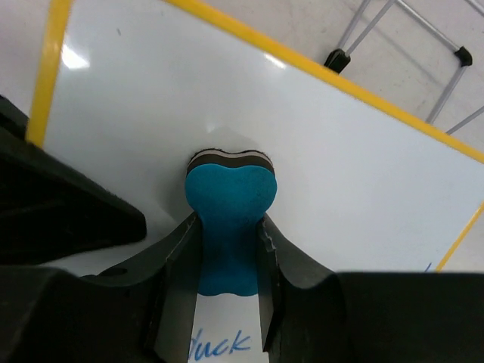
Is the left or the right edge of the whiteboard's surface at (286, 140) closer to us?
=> left
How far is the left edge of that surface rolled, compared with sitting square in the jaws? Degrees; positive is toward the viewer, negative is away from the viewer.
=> 18
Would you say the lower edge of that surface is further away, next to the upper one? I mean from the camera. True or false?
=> true
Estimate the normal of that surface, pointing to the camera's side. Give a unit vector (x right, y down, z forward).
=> [0.31, 0.37, -0.88]
